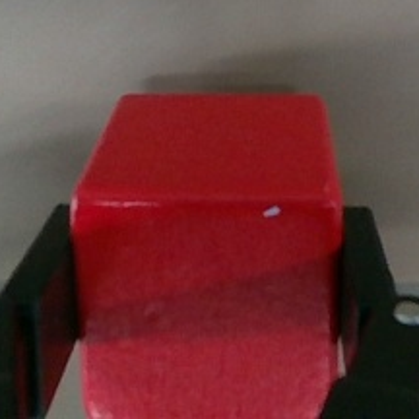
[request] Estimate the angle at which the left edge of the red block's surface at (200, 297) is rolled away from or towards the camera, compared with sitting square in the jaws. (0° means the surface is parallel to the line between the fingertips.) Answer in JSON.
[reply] {"direction": "away", "degrees": 1}
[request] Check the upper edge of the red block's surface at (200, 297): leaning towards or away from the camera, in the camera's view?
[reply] Towards.
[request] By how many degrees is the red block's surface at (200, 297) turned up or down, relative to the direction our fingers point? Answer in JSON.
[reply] {"direction": "down", "degrees": 4}
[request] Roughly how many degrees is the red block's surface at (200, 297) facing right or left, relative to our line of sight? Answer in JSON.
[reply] {"direction": "left", "degrees": 6}
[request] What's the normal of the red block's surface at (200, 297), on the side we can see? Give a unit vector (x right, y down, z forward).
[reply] x=-0.08, y=0.46, z=-0.88
